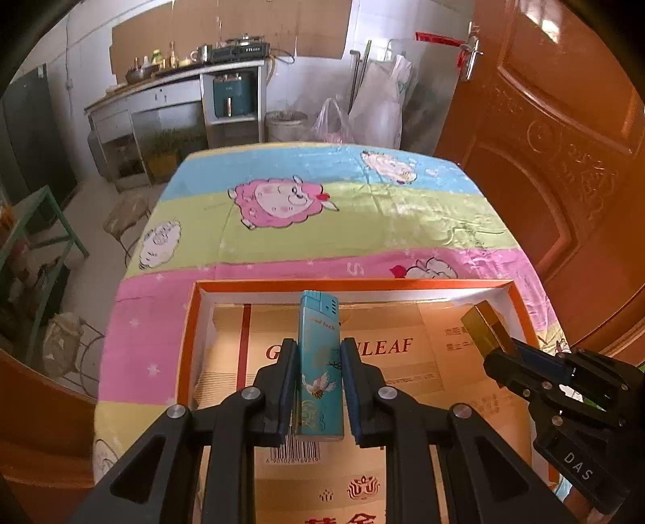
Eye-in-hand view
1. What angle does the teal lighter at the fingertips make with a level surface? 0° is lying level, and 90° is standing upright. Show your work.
Ends: upper (321,290); lower (317,440)
Axis, lower to upper (right, down, forward): x=0.01, y=-0.70, z=0.71
Up: x=0.09, y=-0.65, z=-0.76
Result: 5 deg
